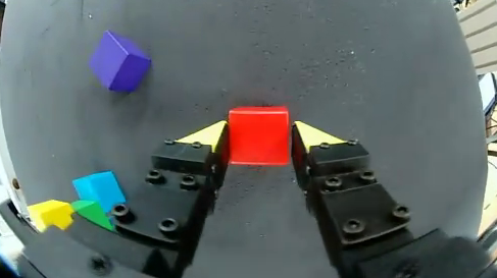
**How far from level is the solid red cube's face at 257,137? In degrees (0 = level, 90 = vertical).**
3°

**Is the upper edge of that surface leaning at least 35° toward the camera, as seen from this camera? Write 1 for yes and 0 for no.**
0

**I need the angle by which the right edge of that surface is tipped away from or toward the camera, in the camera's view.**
7° toward the camera

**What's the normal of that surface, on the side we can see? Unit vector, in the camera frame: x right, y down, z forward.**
x=-0.16, y=0.26, z=-0.95

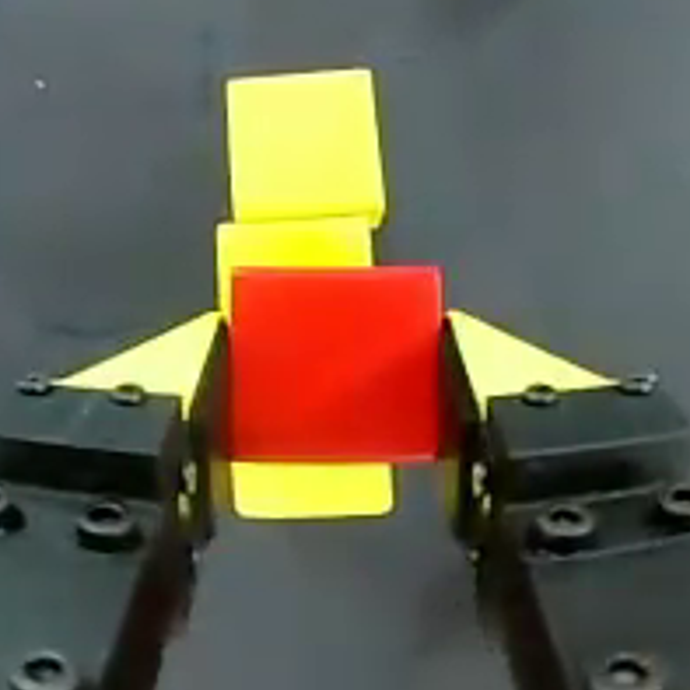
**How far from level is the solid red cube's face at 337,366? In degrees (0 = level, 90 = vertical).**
3°

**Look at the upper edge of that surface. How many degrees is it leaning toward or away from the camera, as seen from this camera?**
7° toward the camera

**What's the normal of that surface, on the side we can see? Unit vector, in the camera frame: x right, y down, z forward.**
x=0.03, y=0.09, z=-1.00

